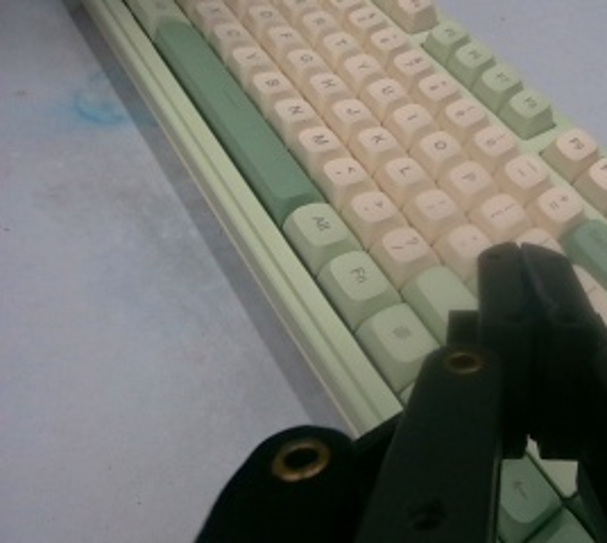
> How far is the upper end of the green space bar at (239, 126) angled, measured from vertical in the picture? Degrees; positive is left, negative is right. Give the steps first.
Ends: upper (166, 21); lower (299, 214)
Result: 35
